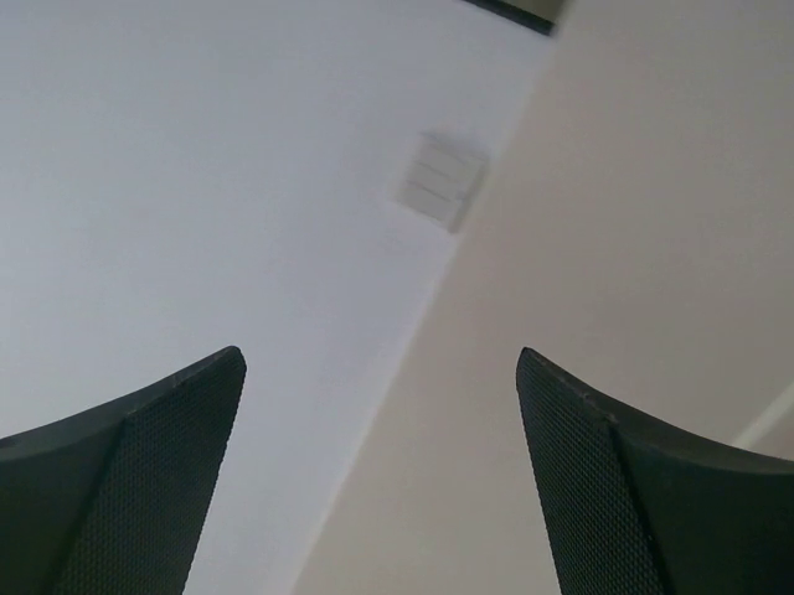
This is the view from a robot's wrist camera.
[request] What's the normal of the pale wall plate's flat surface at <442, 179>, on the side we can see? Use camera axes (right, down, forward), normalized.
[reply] [-0.07, 0.03, -1.00]
